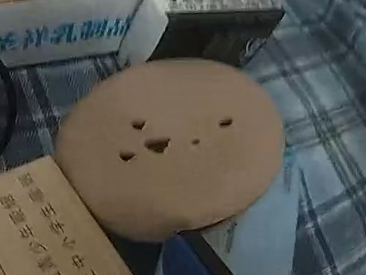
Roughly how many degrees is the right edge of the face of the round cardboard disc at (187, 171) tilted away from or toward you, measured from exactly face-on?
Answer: Away by 2 deg.
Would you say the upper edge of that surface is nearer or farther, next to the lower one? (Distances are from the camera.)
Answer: Farther.
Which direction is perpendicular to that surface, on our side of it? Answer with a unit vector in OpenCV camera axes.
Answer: (0.01, -0.69, -0.73)
